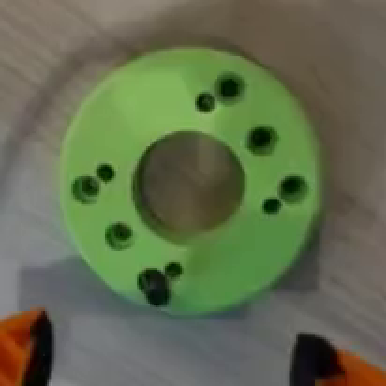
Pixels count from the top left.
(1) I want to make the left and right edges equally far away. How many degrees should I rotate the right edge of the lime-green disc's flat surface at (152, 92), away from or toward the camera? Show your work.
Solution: Normal (right, down, forward): [-0.02, 0.15, -0.99]
Result: Turn it 5° away from the camera.
